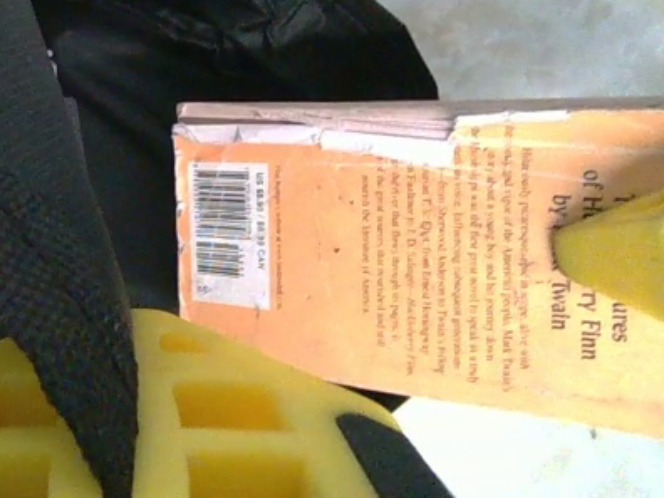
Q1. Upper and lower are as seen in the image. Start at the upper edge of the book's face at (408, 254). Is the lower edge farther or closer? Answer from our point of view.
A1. Farther.

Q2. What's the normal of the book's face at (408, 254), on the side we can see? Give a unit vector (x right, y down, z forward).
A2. x=-0.15, y=0.33, z=-0.93

